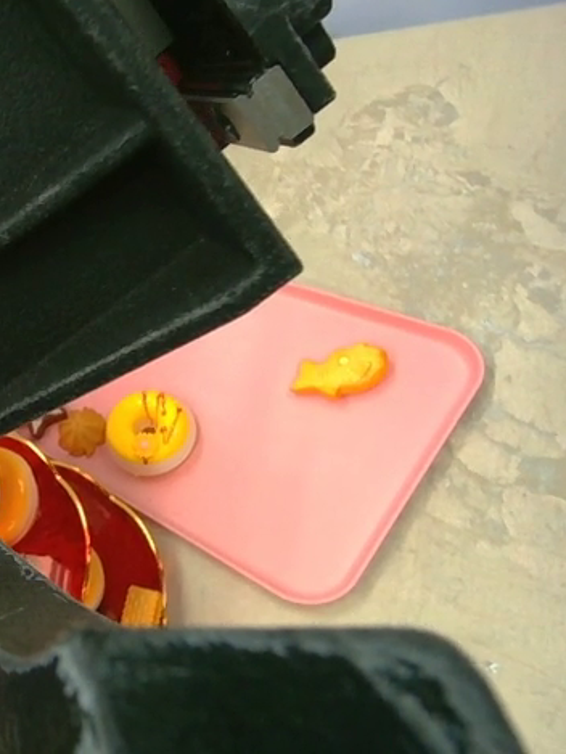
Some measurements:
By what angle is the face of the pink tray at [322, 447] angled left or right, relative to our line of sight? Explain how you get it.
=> Normal (right, down, forward): [-0.11, -0.45, -0.89]
Result: 4° left
